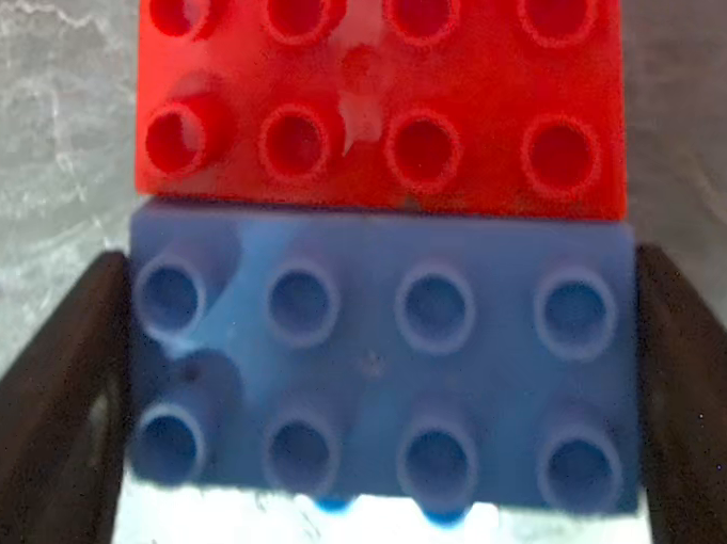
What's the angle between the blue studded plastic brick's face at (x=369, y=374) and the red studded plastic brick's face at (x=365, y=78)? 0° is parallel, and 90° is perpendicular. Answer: 5 degrees
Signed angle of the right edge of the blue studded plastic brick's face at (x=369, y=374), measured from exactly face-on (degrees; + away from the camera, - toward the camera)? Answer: -8
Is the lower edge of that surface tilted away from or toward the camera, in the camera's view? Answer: away from the camera
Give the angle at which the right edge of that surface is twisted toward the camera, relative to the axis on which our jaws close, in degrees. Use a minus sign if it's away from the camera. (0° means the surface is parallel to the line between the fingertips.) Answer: 6
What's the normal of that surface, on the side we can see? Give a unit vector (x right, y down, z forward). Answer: [-0.13, 0.36, -0.92]
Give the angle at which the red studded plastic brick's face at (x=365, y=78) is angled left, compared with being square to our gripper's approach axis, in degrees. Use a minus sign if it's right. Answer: 12
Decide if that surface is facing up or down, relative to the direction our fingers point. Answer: up
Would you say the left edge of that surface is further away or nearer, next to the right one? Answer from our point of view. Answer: further away
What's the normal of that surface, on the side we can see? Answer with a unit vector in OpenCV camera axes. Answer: [-0.21, 0.32, -0.92]
